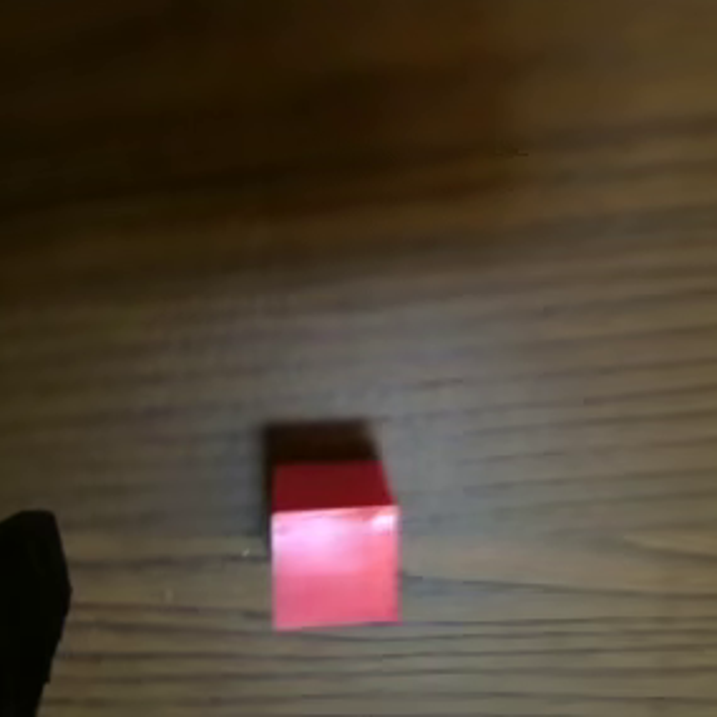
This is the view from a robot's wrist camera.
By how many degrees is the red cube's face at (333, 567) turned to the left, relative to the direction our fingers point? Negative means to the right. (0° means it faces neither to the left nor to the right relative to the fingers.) -15
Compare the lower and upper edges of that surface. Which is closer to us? The upper edge.
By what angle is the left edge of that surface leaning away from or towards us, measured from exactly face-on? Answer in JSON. {"direction": "towards", "degrees": 3}
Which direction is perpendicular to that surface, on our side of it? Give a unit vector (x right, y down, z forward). [0.07, 0.19, -0.98]
